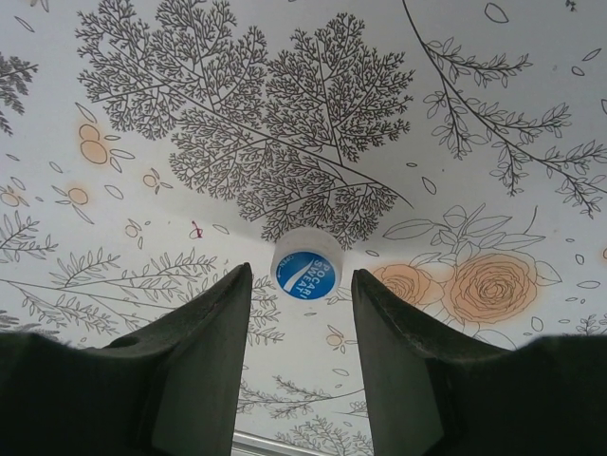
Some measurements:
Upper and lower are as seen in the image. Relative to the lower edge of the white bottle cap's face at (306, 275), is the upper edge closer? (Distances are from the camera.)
yes
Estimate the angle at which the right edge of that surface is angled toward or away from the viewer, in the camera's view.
toward the viewer by 4 degrees
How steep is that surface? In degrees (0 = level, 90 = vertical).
2 degrees
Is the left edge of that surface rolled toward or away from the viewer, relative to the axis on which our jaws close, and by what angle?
away from the viewer by 4 degrees
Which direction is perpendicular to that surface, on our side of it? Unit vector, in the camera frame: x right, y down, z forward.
[-0.07, 0.46, -0.89]
